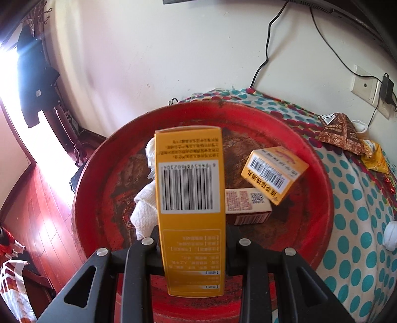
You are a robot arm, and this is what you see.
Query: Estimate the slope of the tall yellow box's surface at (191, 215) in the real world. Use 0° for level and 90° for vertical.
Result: 38 degrees
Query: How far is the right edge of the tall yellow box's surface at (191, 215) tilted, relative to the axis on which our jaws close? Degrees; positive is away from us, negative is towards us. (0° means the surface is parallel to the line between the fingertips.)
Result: -4
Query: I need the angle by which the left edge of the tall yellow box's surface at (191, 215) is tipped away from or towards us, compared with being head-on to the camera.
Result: away by 5 degrees
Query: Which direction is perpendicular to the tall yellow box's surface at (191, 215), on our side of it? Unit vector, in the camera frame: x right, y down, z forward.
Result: x=-0.04, y=-0.12, z=-0.99
